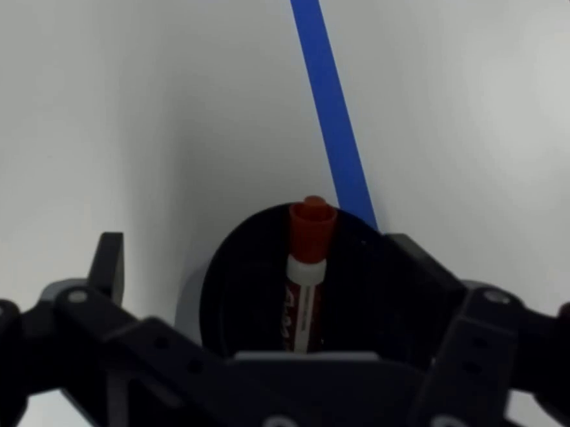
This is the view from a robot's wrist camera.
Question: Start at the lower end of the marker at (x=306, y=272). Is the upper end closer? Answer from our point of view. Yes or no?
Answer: yes

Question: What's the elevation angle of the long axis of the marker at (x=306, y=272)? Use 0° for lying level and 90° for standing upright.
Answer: 48°

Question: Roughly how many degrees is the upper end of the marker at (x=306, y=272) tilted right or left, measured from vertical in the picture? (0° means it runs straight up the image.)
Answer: right by 8°

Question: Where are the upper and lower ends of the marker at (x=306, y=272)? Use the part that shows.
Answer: (x=317, y=196) and (x=295, y=351)

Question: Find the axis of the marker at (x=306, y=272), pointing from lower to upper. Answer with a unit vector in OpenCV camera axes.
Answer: (0.08, -0.84, -0.54)

